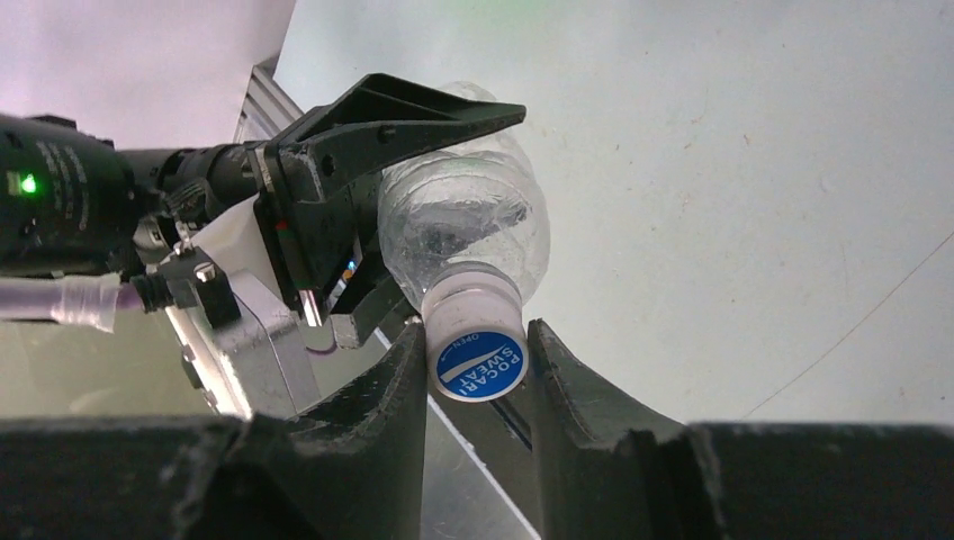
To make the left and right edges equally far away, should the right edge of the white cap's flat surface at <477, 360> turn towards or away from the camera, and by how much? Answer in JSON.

{"turn": "towards", "degrees": 7}

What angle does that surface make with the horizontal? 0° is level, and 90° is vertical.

47 degrees

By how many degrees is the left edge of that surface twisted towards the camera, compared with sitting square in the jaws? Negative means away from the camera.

6

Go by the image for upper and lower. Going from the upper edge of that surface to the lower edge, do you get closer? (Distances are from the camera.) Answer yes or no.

No

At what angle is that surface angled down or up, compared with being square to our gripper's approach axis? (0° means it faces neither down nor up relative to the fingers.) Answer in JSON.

{"direction": "up", "degrees": 23}

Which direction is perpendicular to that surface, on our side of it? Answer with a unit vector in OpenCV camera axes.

x=0.09, y=0.45, z=-0.89

